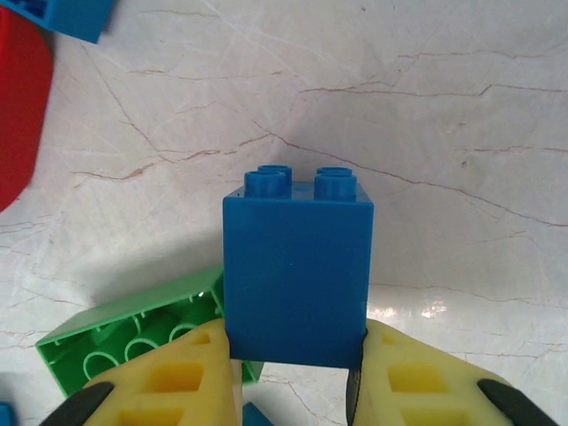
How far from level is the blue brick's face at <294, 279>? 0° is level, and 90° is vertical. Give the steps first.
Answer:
Normal (right, down, forward): x=-0.10, y=0.22, z=-0.97
Up: x=-0.15, y=0.24, z=-0.96
Result: 4 degrees.
